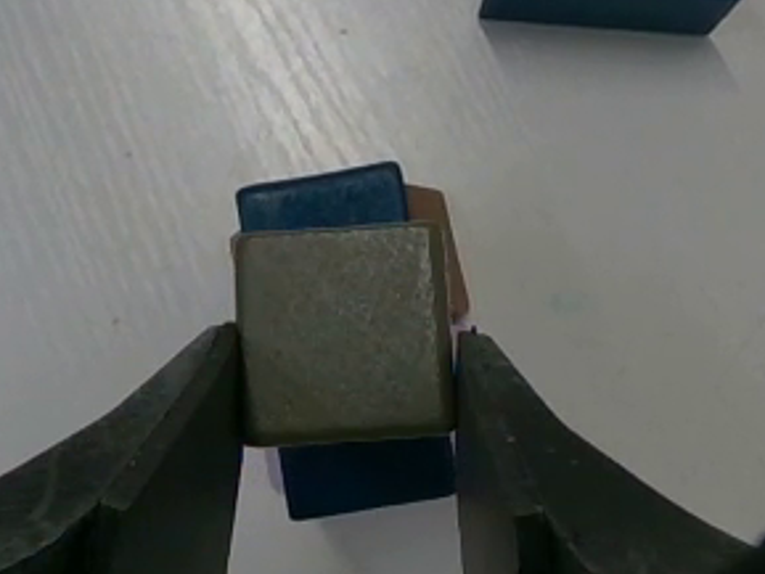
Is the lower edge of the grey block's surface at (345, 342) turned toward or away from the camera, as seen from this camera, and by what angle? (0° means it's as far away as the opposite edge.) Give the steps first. Normal (right, down, forward): [-0.07, -0.16, -0.98]
Result: Toward by 6 degrees
